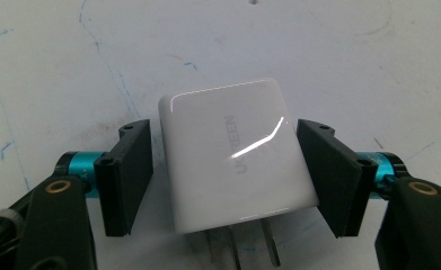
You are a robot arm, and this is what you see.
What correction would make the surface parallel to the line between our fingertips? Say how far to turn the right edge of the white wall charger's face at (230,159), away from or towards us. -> 0°.
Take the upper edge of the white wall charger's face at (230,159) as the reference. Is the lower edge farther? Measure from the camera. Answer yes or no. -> No.
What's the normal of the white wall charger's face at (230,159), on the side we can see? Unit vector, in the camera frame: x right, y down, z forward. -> [0.07, -0.33, -0.94]
